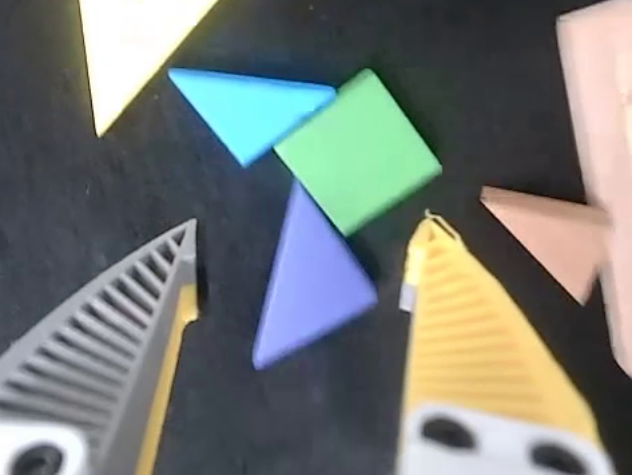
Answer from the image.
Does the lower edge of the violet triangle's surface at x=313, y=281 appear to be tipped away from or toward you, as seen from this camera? away
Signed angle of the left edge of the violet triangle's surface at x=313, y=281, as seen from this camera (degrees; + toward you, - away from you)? 5
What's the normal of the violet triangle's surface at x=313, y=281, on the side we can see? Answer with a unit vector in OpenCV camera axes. (0.07, 0.45, -0.89)
